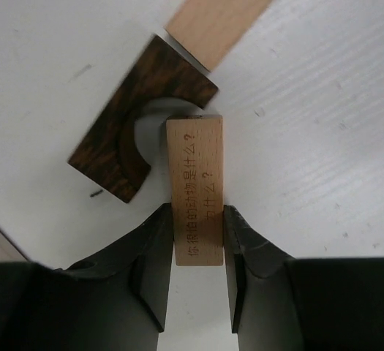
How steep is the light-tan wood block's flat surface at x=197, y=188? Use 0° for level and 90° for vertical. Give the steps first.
Normal (right, down, forward): (-0.10, 0.31, -0.95)
Up: (-0.04, 0.33, -0.94)
Result: 4 degrees.

